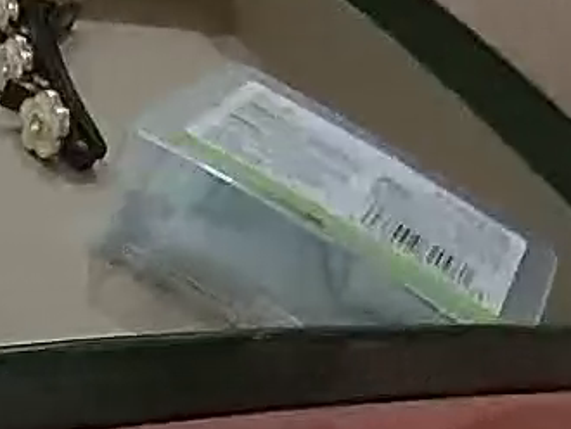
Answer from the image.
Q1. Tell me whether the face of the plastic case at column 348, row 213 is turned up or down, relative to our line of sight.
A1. up

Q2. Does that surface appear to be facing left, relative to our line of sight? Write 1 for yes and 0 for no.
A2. 0

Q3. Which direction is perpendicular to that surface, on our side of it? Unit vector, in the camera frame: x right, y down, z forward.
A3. (0.36, -0.79, -0.50)

